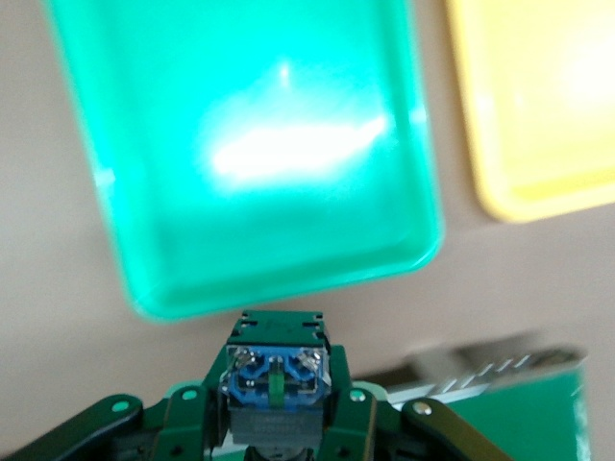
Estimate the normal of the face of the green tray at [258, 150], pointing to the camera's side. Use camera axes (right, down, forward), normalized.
[0.04, 0.13, -0.99]
